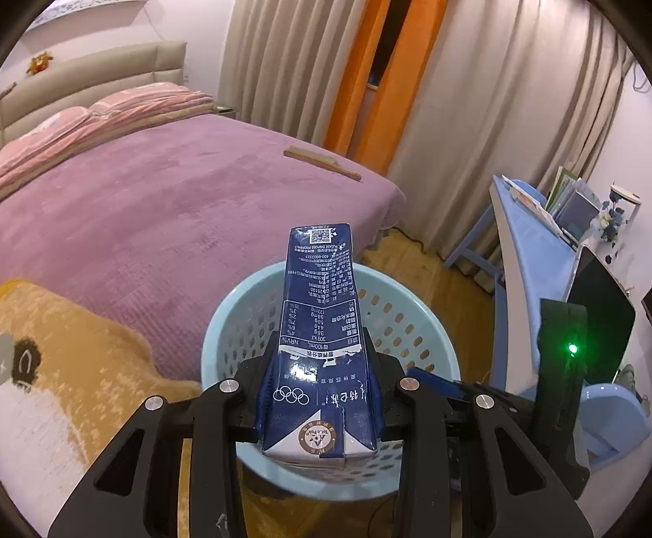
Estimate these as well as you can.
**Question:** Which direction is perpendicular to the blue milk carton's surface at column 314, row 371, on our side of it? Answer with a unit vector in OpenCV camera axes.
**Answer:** (-0.02, -0.73, -0.68)

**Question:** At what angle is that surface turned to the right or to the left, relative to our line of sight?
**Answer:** 3 degrees left

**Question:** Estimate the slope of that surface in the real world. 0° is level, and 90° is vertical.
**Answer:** 15 degrees

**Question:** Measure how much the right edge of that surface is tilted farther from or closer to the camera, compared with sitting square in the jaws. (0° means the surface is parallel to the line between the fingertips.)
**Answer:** 3 degrees closer

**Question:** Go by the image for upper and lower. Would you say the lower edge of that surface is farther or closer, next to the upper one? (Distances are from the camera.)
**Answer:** Closer

